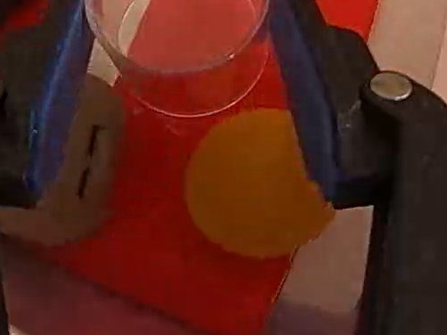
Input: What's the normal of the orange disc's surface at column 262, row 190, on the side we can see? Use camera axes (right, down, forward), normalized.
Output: [-0.12, 0.03, -0.99]
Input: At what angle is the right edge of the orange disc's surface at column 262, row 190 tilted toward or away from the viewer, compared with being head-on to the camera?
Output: 3 degrees toward
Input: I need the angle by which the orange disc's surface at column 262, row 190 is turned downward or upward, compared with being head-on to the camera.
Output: 4 degrees down
